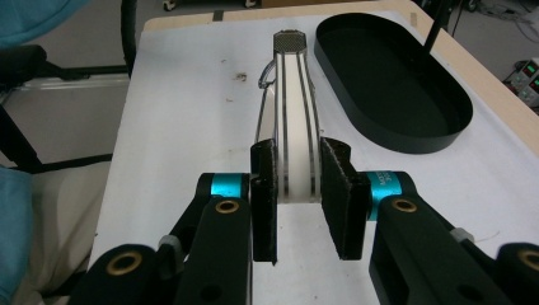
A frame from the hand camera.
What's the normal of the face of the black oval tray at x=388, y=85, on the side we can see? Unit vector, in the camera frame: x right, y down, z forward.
x=-0.01, y=-0.61, z=-0.79
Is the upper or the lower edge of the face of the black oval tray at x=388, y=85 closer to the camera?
lower
